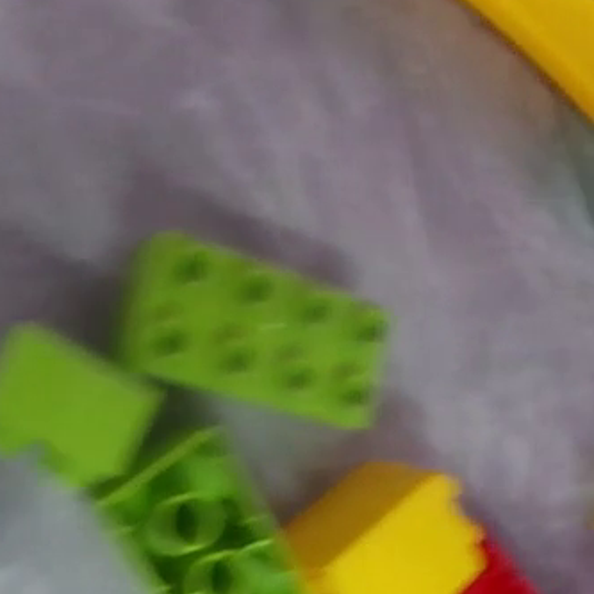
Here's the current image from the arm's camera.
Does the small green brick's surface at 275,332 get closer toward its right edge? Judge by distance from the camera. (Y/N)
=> N
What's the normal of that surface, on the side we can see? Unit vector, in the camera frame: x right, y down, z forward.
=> (0.50, -0.07, -0.86)
